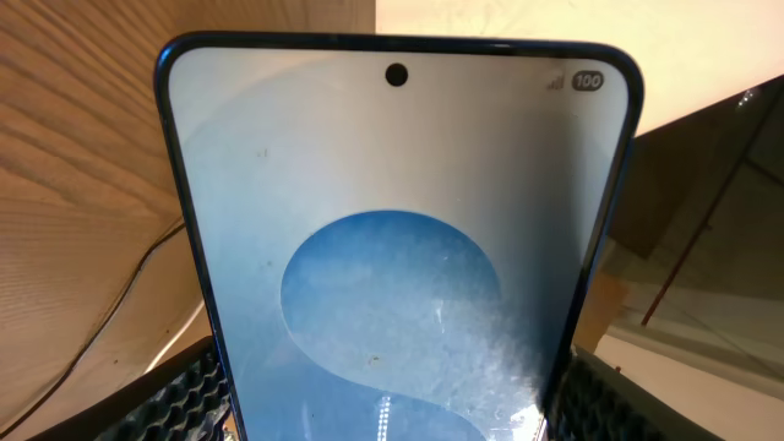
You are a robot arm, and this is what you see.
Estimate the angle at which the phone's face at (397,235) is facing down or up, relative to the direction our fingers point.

up by 3 degrees

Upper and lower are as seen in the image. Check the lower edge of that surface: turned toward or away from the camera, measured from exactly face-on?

away

